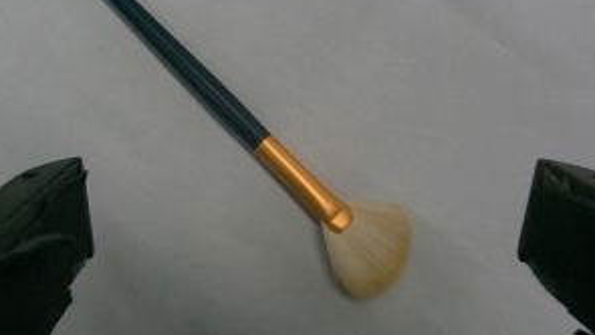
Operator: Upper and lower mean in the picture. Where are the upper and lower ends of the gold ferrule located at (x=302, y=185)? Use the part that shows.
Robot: (x=261, y=143) and (x=345, y=227)
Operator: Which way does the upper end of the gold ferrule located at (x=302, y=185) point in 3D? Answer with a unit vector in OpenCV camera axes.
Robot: x=-0.71, y=-0.71, z=0.02
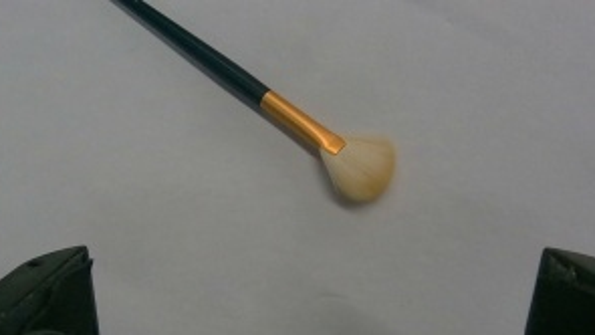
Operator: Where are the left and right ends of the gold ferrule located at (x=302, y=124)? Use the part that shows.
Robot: (x=263, y=98) and (x=340, y=150)
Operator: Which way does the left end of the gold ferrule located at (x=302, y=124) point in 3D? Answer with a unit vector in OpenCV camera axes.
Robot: x=-0.79, y=-0.55, z=0.26
